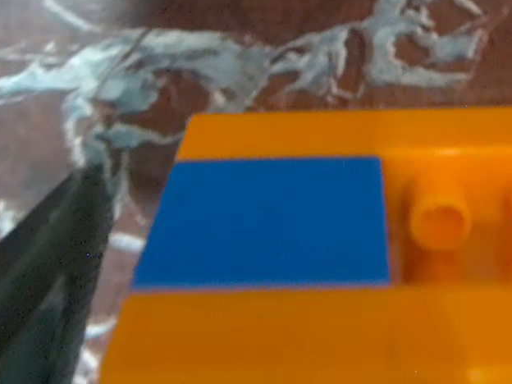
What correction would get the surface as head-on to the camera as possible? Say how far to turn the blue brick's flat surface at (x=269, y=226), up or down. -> turn it 37° down
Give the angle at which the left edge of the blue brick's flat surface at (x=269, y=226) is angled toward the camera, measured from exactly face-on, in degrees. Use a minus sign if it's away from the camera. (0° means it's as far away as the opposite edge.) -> -6
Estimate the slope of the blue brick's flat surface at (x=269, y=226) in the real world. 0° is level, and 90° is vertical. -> 84°
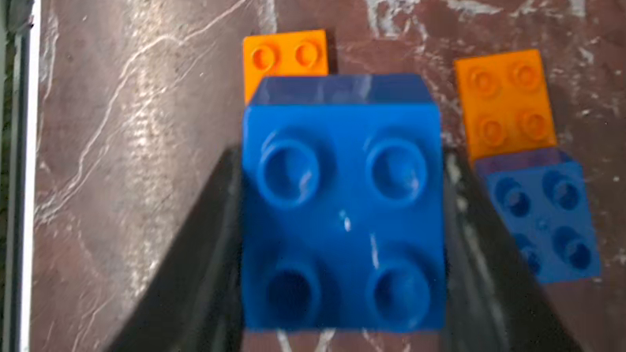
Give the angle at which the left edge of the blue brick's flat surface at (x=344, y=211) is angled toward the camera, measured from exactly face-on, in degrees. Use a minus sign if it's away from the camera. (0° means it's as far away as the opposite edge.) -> 0
